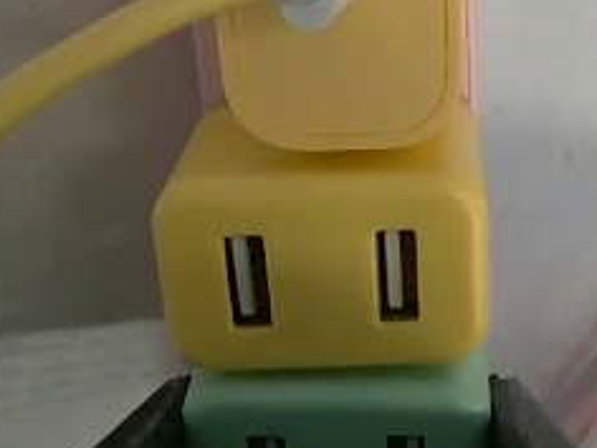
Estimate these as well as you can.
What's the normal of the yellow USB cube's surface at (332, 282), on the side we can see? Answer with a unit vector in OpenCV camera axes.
[-0.16, 0.35, -0.92]
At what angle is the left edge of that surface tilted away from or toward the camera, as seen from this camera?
8° away from the camera
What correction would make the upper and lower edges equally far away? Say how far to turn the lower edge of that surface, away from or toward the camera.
turn it 24° toward the camera
